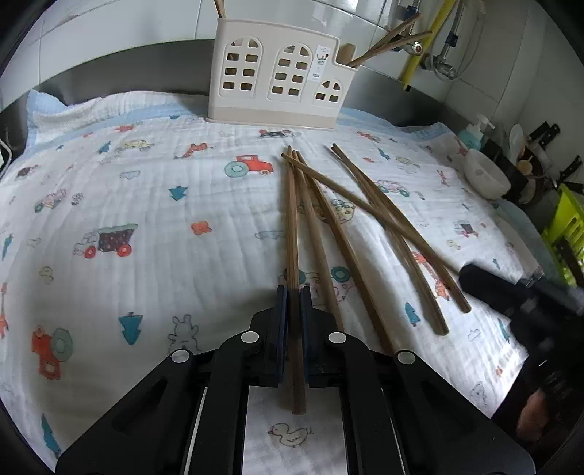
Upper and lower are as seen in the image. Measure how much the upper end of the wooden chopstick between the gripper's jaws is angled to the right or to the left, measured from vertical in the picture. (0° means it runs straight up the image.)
left by 2 deg
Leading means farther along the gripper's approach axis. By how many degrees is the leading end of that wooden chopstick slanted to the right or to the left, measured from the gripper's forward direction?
left by 2 deg
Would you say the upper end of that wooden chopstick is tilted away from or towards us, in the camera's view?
away
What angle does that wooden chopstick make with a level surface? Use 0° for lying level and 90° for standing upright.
2 deg
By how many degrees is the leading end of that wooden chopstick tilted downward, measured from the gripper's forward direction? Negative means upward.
-37
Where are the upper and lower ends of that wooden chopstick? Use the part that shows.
289,163 and 298,414
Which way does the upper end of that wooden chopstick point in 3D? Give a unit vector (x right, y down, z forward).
x=-0.03, y=-0.79, z=0.61
